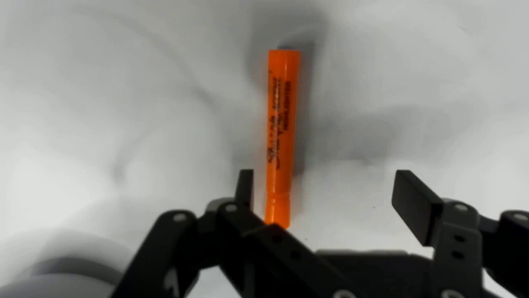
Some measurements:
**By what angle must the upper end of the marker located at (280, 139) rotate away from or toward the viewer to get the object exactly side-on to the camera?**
turn it 18° away from the viewer

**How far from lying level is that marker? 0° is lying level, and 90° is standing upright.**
0°

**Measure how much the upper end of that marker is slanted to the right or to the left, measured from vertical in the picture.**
2° right

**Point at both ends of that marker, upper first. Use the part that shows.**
(282, 49) and (277, 228)

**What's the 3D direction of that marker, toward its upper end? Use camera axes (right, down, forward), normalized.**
[0.01, -0.95, -0.31]

